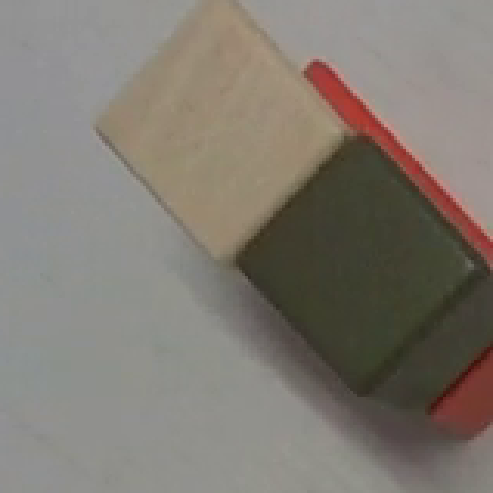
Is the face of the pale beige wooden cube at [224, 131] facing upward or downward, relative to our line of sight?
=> Up.
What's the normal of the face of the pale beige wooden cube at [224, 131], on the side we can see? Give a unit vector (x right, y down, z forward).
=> (-0.39, -0.25, -0.89)
